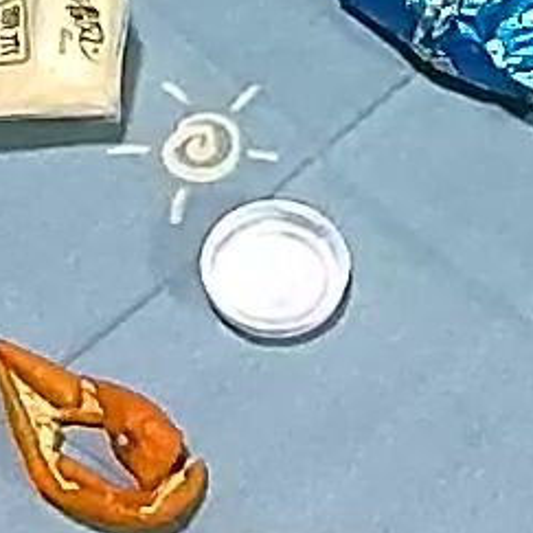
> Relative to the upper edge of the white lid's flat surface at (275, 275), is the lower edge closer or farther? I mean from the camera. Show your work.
Normal (right, down, forward): [-0.01, -0.41, -0.91]
Result: Closer
